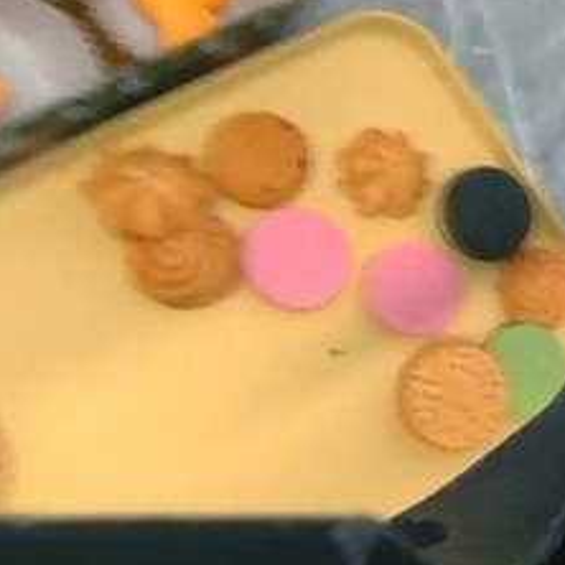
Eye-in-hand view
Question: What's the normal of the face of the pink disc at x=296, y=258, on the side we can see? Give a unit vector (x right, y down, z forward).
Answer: [0.28, -0.23, -0.93]

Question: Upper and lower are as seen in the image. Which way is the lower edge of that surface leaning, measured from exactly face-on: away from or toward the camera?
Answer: toward

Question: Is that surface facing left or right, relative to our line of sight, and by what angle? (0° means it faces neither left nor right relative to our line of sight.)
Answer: 17 degrees right

